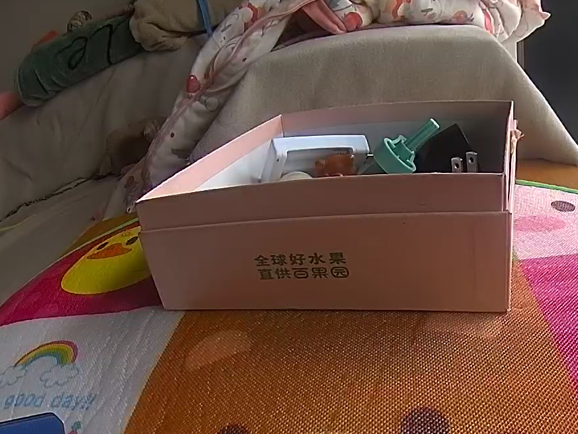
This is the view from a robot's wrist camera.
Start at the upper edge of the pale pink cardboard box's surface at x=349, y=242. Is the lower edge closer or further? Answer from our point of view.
further
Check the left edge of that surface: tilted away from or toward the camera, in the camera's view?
away
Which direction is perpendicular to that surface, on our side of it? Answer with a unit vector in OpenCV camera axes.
(-0.39, 0.35, -0.85)
